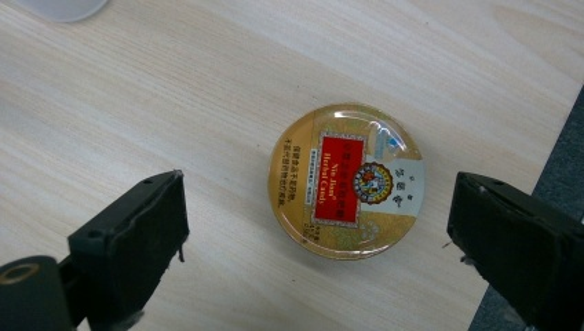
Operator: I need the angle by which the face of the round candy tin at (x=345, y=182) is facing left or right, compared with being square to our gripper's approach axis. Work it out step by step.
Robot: Normal (right, down, forward): (-0.01, -0.02, -1.00)
Fingers: (-0.01, -0.31, 0.95)
Result: 1 degree left
